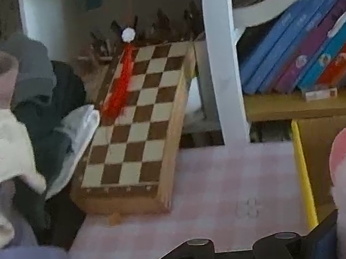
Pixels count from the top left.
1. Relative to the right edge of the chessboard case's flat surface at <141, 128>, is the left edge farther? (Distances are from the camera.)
yes
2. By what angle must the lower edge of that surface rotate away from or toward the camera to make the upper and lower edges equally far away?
turn it away from the camera by 40°
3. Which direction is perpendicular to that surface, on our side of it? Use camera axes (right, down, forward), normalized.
x=-0.33, y=-0.59, z=-0.73
